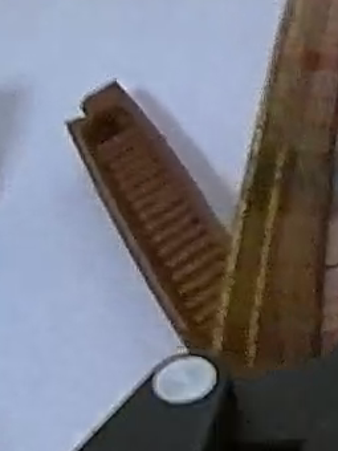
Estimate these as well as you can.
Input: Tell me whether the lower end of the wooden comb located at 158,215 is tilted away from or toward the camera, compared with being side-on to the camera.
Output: Toward.
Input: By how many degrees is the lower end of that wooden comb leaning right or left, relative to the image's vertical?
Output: Right by 27°.
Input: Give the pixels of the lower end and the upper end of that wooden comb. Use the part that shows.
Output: 226,338 and 99,88
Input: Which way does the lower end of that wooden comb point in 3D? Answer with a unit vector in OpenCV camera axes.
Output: [0.31, 0.60, -0.74]
